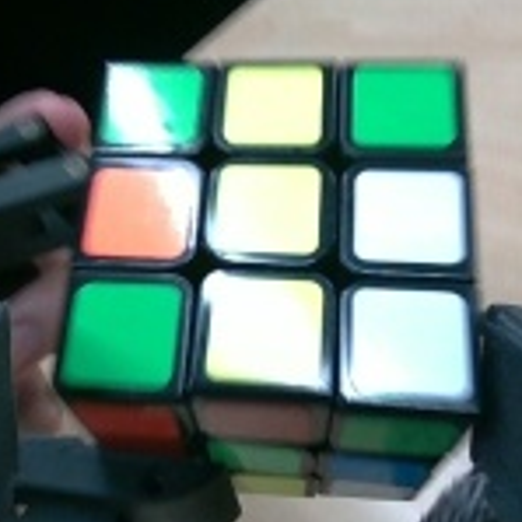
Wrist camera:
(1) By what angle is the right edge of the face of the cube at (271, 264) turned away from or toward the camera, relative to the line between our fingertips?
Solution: 6 degrees toward
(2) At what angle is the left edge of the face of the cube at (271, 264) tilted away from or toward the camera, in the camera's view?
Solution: 0 degrees
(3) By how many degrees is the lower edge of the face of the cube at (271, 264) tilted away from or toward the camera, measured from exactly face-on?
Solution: 27 degrees toward
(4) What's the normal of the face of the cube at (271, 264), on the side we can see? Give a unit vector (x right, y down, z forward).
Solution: [-0.01, -0.45, -0.89]
